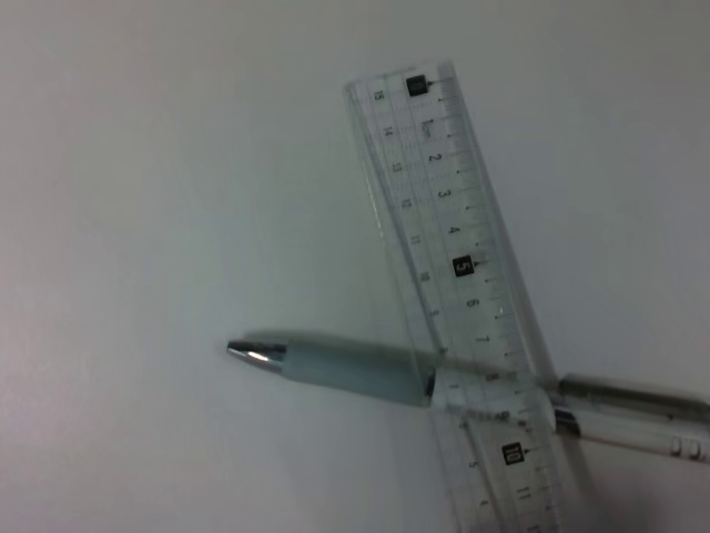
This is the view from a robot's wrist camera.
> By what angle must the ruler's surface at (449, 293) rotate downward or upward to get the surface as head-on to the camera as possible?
Turn it up by 5°
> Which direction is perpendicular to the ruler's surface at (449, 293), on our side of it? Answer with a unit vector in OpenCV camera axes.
[-0.04, 0.05, -1.00]
